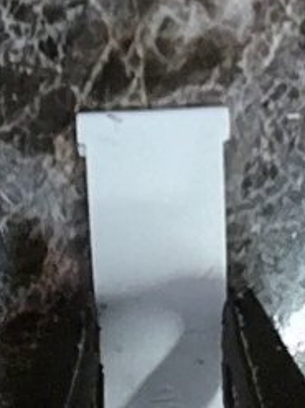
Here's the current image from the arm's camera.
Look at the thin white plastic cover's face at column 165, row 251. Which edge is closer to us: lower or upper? Upper.
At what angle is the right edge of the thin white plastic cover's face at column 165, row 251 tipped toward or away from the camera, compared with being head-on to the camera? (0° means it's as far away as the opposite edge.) 5° away.
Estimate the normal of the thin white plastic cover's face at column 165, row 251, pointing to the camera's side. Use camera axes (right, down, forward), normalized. x=0.06, y=0.20, z=-0.98
